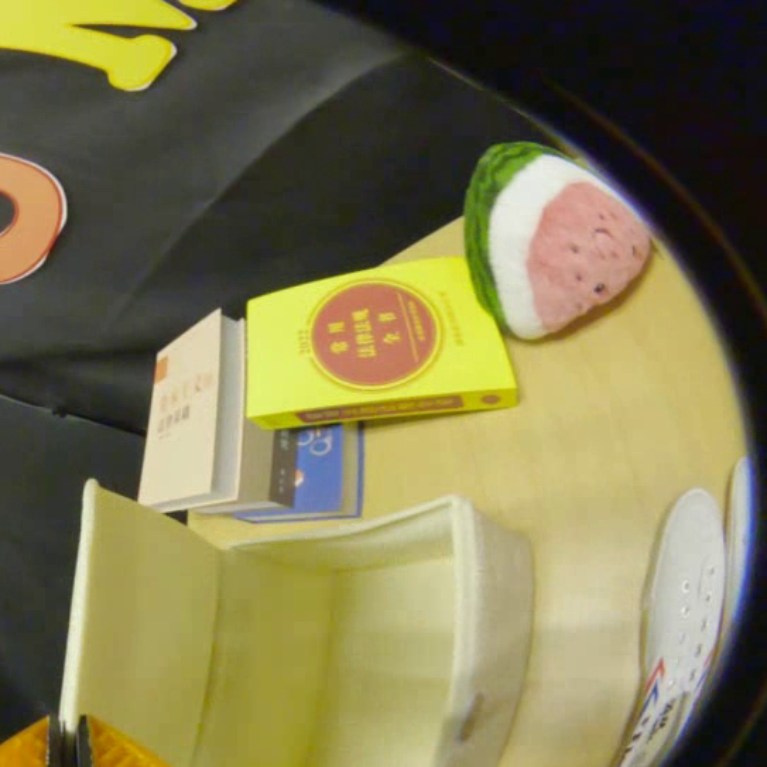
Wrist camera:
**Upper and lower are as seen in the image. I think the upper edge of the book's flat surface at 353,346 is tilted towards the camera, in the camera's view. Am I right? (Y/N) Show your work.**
Normal (right, down, forward): [-0.23, -0.46, -0.86]
Result: N

